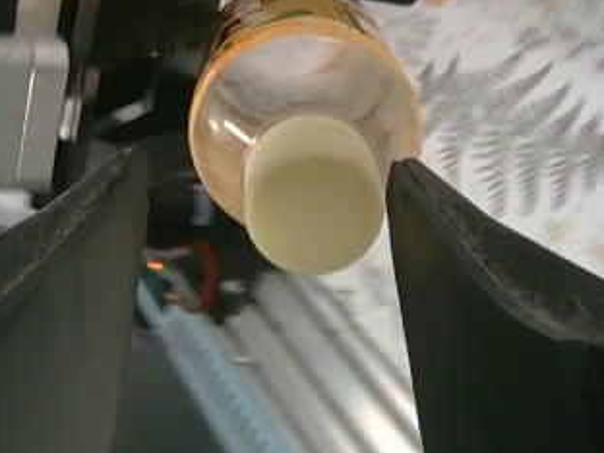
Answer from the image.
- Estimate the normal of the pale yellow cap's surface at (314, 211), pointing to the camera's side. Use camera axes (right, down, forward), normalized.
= (0.07, 0.38, -0.92)
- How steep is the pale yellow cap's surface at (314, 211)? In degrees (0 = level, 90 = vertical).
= 53°
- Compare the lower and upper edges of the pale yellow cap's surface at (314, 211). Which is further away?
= lower
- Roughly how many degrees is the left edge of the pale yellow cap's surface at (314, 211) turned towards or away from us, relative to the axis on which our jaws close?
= towards by 2°
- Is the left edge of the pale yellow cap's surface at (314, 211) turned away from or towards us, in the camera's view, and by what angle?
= towards by 5°
